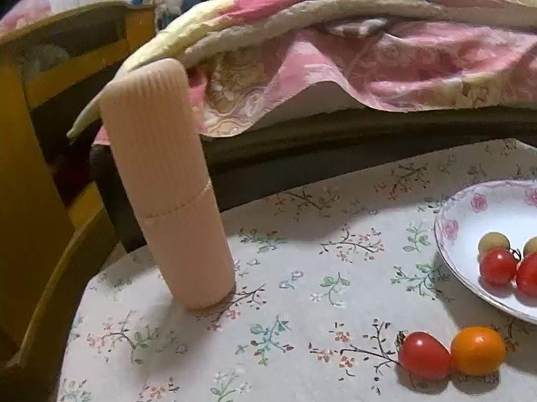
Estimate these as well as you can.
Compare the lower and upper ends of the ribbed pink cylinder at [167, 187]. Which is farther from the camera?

The lower end.

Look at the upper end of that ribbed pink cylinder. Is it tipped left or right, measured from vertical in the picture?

Left.

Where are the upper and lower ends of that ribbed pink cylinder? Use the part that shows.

[139, 68] and [210, 305]

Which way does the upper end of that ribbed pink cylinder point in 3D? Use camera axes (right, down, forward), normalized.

[-0.17, -0.86, -0.49]

